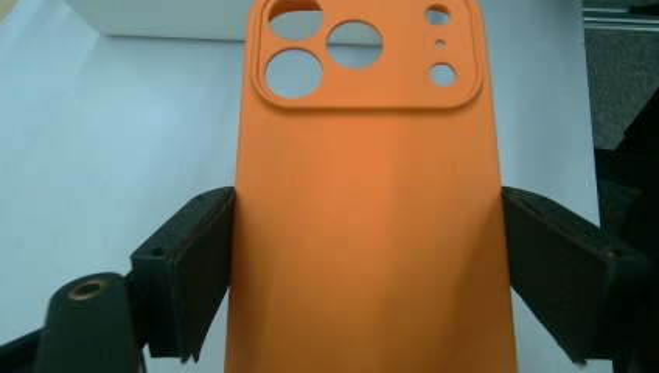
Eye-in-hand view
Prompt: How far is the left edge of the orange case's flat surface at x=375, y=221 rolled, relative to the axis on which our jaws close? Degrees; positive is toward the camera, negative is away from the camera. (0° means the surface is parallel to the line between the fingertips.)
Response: 0

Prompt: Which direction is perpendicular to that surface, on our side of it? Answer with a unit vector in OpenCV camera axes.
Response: [-0.01, -0.20, -0.98]

